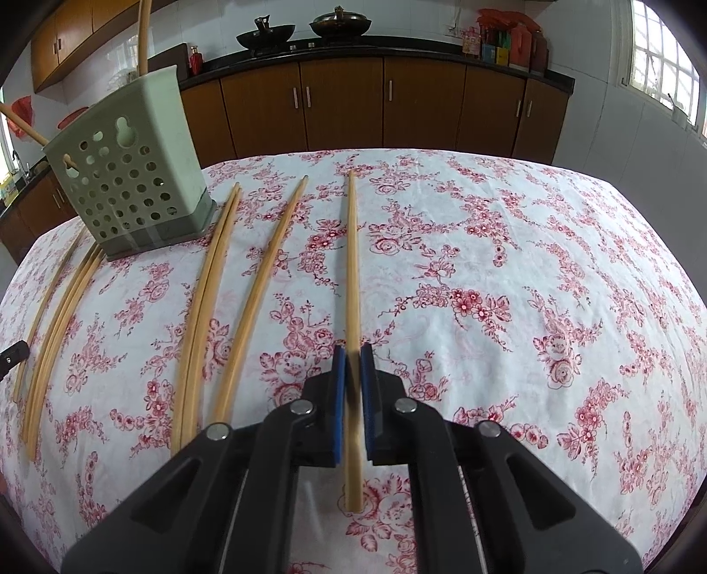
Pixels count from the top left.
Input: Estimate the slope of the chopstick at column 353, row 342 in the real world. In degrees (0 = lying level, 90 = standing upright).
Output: 0°
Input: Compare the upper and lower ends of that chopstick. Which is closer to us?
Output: lower
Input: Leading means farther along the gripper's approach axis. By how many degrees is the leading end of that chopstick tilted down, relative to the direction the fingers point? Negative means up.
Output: -36
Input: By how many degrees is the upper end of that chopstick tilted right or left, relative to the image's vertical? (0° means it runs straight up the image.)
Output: 0°
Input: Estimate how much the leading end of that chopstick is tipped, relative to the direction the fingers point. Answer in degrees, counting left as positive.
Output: 0
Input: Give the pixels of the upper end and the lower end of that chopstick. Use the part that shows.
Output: column 352, row 170 and column 354, row 512
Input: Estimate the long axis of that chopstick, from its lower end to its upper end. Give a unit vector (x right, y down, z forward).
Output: x=-0.01, y=-0.77, z=0.64
